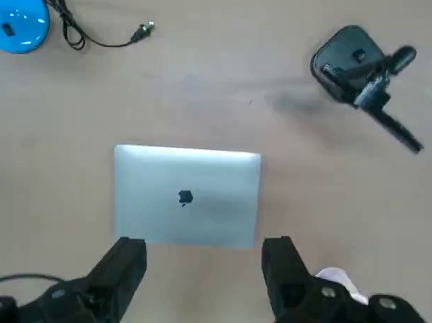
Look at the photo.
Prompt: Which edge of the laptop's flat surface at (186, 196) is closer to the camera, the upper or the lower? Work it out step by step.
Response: Normal (right, down, forward): (-0.04, 0.18, -0.98)
Result: Upper.

